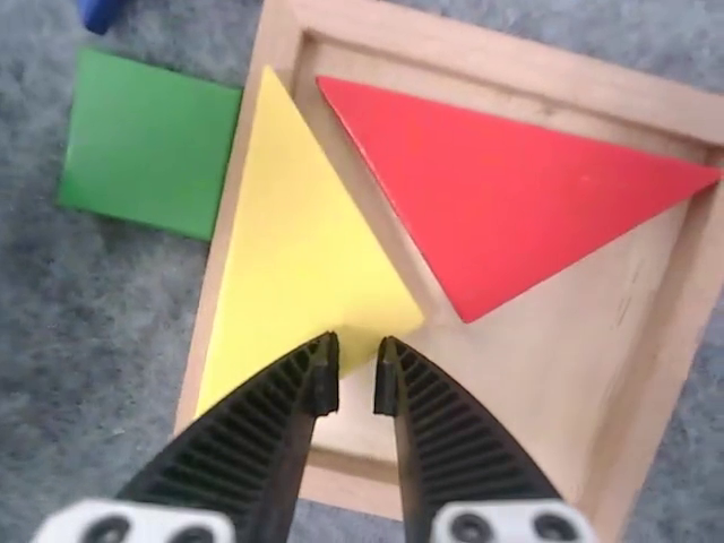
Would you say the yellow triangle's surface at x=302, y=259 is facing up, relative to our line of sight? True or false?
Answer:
False.
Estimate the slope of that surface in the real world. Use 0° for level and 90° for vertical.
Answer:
4 degrees.
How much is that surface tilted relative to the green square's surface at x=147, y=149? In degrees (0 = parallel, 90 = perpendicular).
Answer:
2 degrees.
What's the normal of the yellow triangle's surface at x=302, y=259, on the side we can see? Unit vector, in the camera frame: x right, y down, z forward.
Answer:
x=0.05, y=0.21, z=-0.98
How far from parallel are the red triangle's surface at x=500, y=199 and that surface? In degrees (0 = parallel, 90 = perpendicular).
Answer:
5 degrees.
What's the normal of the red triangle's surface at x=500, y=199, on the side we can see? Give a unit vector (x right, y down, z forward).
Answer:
x=-0.03, y=0.17, z=-0.98
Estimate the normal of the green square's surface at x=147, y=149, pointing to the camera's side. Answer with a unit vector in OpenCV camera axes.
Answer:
x=0.01, y=0.18, z=-0.98
